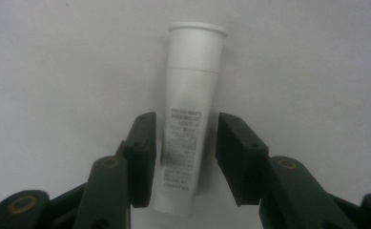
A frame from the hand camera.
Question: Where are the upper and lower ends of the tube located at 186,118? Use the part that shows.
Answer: 196,21 and 175,215

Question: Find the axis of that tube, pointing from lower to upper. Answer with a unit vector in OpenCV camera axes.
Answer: x=0.11, y=-0.97, z=-0.20

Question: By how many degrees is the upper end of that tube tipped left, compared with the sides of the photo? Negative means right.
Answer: -6

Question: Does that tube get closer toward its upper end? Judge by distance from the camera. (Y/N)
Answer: Y

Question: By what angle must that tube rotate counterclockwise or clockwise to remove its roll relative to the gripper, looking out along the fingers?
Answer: Turn it 5 degrees counterclockwise

